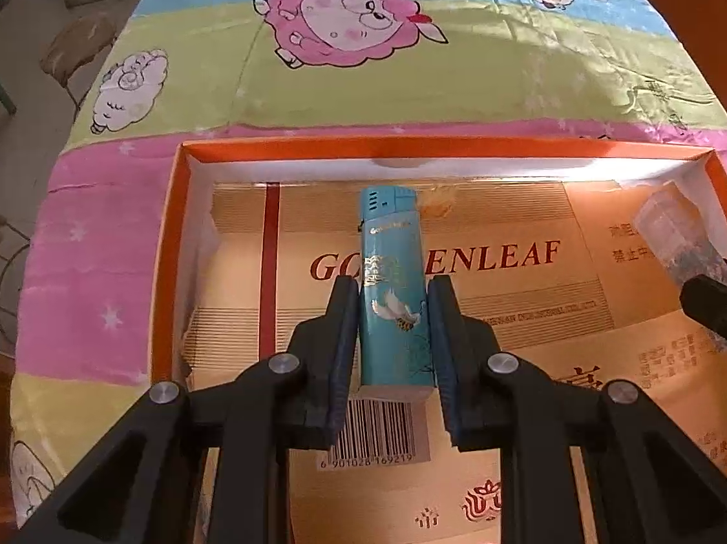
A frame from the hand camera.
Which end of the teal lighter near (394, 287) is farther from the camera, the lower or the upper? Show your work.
Ends: upper (392, 186); lower (396, 388)
Axis, lower to upper (right, down, forward): [0.03, -0.88, 0.47]
Result: Upper

